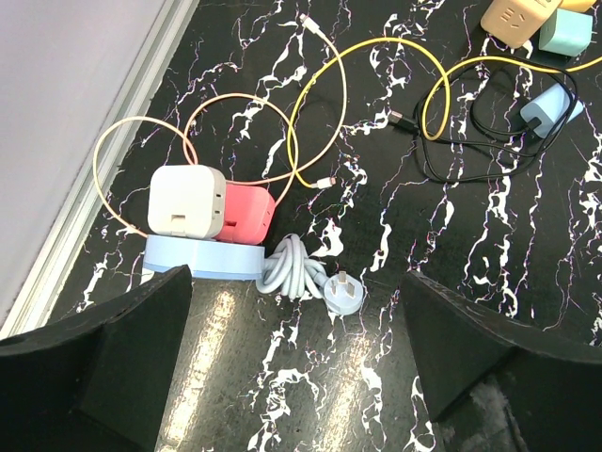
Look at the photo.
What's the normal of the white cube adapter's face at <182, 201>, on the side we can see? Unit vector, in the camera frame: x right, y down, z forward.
(-0.35, -0.01, -0.94)
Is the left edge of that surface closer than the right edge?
no
